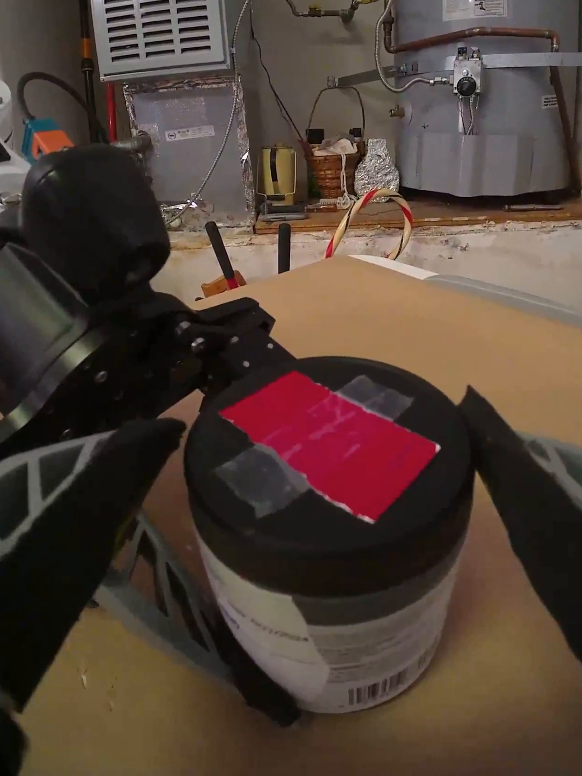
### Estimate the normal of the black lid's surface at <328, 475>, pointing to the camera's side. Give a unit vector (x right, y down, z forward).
(-0.04, -0.73, -0.68)

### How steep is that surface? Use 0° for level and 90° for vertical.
7 degrees

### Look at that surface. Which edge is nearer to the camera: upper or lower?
lower

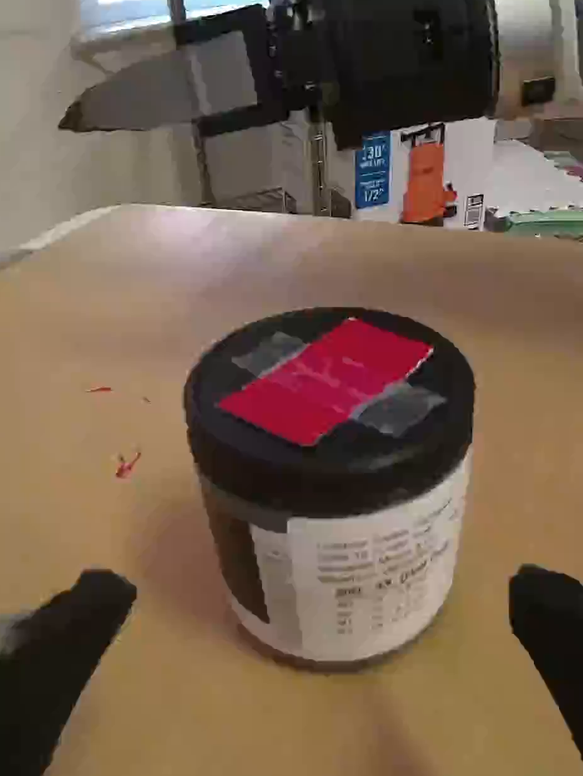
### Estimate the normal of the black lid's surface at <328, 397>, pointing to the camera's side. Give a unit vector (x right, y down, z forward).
(-0.05, -0.81, -0.59)

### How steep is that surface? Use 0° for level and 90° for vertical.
2 degrees

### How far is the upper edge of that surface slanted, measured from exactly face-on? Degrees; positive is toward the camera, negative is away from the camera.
-53

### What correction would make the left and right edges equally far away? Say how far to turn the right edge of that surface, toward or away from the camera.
turn it 1 degree away from the camera

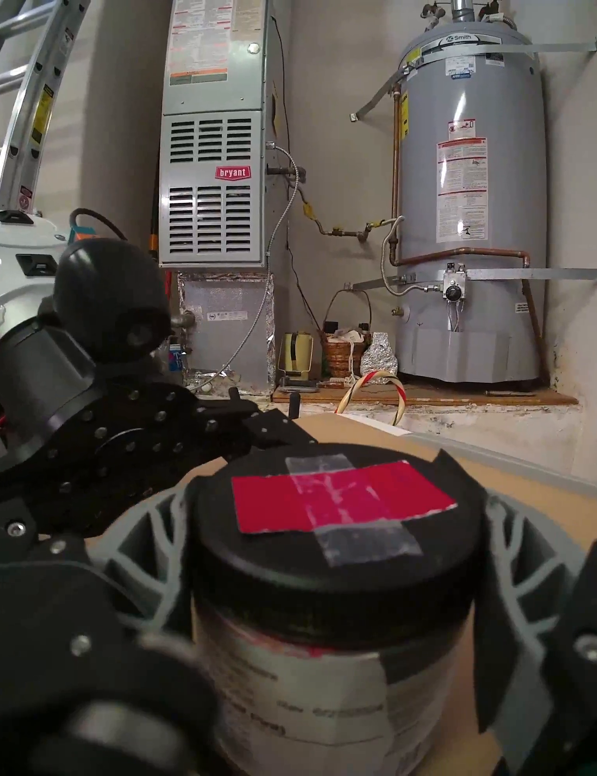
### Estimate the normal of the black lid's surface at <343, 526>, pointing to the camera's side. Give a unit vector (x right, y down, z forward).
(0.02, -0.92, -0.39)

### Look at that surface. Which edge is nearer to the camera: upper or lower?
lower

